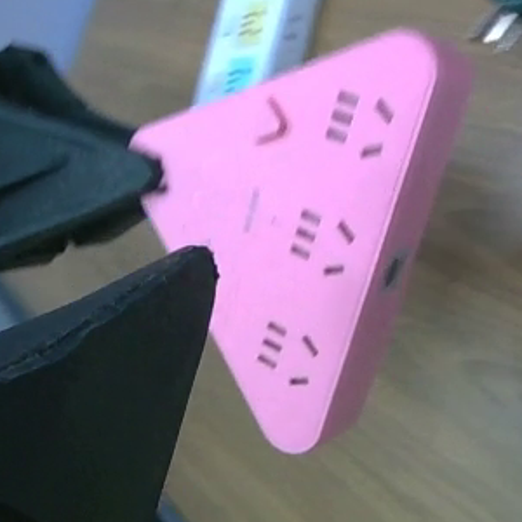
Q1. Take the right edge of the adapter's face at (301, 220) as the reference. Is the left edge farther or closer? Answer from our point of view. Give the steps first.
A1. Normal (right, down, forward): x=-0.61, y=0.13, z=-0.78
Result: farther

